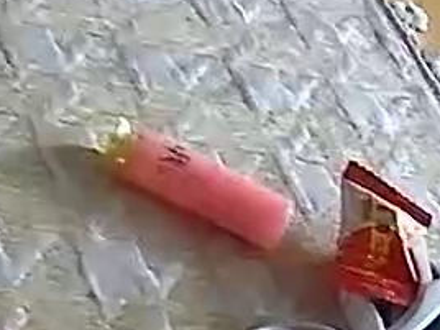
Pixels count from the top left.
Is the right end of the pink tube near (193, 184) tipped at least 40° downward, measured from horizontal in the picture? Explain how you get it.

Ends: right (287, 231); left (99, 138)
Result: no

